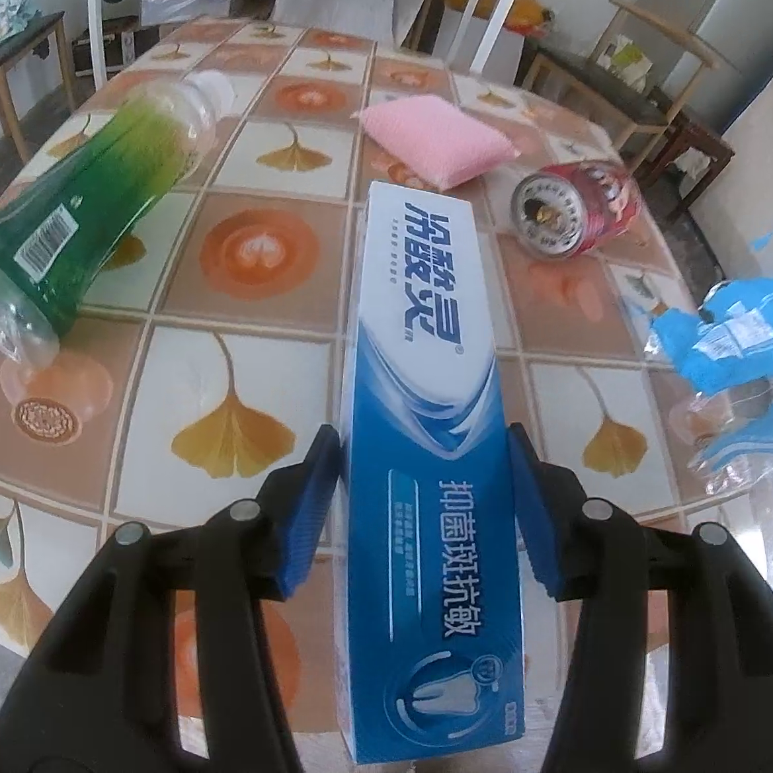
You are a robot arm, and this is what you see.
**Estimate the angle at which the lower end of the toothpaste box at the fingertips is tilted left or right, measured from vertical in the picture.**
Right by 3 deg

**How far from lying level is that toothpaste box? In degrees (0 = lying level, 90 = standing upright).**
3 deg

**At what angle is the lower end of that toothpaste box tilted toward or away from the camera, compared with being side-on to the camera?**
Toward by 28 deg

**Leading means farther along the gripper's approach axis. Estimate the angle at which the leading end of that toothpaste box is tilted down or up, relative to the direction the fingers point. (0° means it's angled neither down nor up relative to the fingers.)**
Up by 39 deg

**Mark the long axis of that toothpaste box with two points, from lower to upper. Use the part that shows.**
(441,764) and (414,180)

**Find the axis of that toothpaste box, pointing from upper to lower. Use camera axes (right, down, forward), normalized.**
x=-0.01, y=0.88, z=-0.48

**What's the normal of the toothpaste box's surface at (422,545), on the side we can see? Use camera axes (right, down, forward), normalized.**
x=0.20, y=-0.49, z=-0.85

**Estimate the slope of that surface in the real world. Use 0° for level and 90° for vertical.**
5 deg

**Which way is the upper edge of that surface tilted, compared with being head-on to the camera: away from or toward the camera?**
Away

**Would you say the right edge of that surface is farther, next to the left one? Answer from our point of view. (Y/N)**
Y

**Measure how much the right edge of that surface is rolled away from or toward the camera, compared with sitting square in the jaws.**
Away by 15 deg

